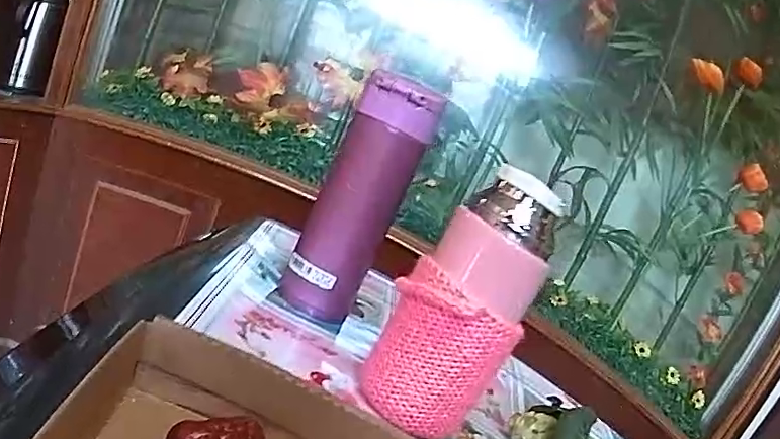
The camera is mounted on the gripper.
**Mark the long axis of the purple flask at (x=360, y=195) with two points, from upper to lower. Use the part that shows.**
(x=413, y=80) and (x=304, y=313)

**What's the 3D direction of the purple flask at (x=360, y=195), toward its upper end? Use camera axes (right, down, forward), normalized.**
x=0.46, y=-0.88, z=-0.09

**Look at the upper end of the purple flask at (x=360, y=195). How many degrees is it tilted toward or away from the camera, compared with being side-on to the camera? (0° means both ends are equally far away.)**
Toward by 5 deg

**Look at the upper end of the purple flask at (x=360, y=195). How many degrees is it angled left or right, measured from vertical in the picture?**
Right by 25 deg

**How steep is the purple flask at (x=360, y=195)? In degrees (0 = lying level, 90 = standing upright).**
88 deg

